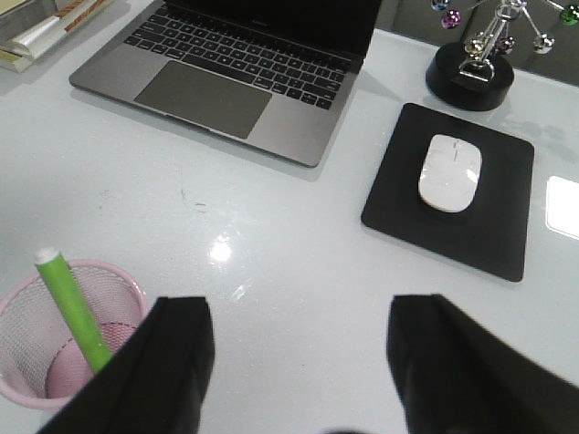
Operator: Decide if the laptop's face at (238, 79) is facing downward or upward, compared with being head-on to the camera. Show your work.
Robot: Normal (right, down, forward): x=0.11, y=-0.56, z=-0.82
Result: Upward
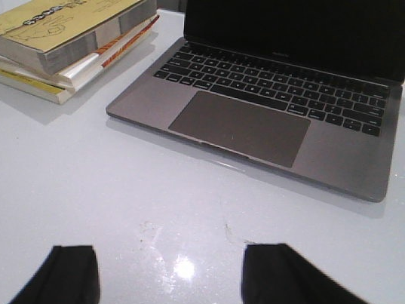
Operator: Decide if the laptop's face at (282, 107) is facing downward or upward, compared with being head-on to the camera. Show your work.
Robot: Normal (right, down, forward): x=0.06, y=-0.73, z=-0.68
Result: Upward
